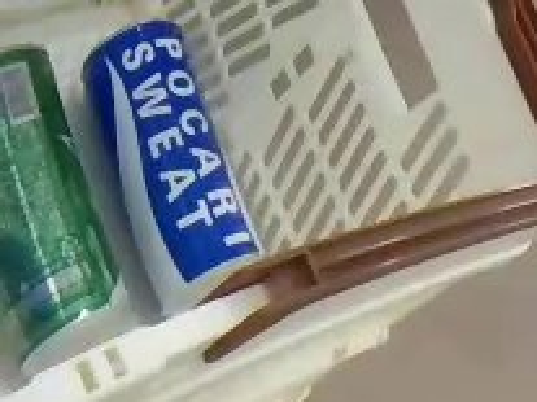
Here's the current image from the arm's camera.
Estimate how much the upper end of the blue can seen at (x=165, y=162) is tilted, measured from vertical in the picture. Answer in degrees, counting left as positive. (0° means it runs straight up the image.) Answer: 16
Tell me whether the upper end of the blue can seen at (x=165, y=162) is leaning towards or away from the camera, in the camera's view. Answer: away
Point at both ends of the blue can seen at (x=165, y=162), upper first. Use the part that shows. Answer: (x=130, y=27) and (x=210, y=297)
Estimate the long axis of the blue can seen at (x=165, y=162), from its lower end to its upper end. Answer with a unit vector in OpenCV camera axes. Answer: x=-0.36, y=-0.88, z=0.30
